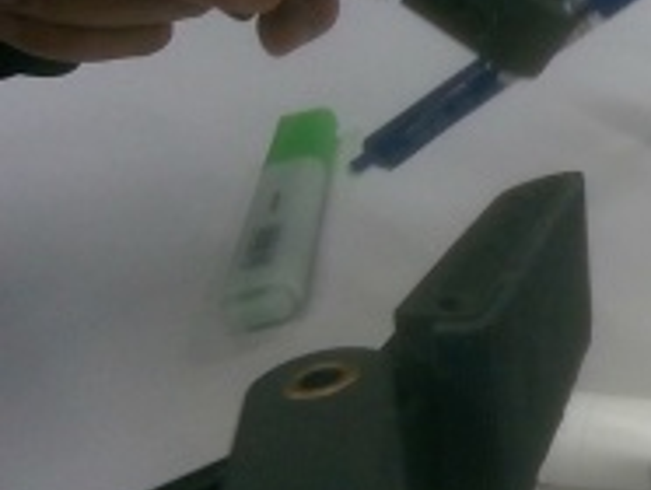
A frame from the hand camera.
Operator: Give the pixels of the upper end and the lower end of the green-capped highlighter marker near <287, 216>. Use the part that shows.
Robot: <316, 106> and <256, 331>
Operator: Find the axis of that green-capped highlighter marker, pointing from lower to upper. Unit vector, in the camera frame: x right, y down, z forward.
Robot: (0.10, -0.66, 0.75)
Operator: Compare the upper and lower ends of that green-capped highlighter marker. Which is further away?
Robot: upper
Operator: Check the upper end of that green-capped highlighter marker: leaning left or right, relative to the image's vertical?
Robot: right
